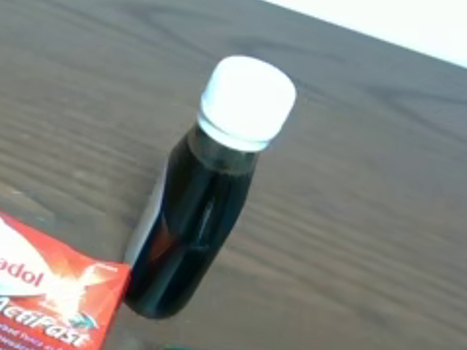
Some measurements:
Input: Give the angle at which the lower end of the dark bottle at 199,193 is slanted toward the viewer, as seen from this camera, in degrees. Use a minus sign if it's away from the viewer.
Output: -28
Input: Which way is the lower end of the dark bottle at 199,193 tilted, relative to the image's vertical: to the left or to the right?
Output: To the left
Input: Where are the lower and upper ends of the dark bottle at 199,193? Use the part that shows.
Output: 140,314 and 262,61
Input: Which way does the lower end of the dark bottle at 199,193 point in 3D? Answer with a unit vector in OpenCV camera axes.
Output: (-0.40, 0.82, 0.41)
